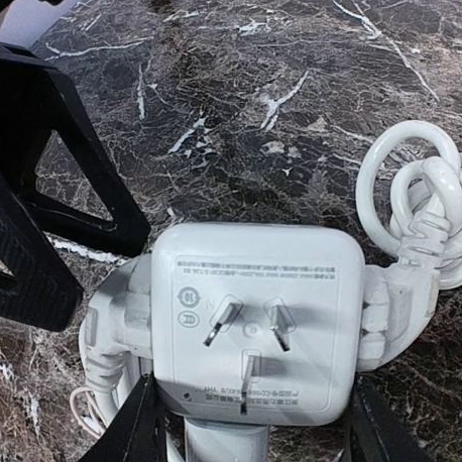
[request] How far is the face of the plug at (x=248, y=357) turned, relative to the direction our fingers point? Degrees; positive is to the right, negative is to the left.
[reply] -2
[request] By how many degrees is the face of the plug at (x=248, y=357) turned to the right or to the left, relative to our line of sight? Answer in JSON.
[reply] {"direction": "left", "degrees": 5}
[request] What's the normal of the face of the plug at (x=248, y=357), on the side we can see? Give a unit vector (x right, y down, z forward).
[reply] (-0.14, 0.02, -0.99)
